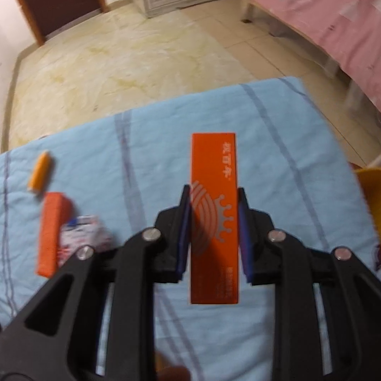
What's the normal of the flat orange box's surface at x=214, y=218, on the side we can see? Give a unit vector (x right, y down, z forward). x=-0.09, y=-0.17, z=-0.98
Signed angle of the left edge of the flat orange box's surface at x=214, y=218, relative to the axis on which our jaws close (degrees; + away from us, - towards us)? 0
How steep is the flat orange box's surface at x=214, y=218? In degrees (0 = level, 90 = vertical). 8 deg
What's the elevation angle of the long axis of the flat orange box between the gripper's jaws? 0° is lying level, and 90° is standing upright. 7 deg
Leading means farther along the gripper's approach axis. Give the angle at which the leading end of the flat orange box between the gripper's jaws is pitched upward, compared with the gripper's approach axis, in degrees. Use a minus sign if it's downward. 52
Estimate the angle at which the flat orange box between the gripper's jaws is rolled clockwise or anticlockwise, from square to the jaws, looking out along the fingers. 1 deg anticlockwise
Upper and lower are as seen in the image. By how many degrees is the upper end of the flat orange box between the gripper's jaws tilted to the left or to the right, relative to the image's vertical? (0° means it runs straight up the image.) 1 deg to the left
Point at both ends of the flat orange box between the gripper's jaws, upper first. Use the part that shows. x=213, y=132 and x=215, y=304
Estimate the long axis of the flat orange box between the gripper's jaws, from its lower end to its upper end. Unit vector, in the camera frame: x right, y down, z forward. x=0.02, y=-0.99, z=0.17
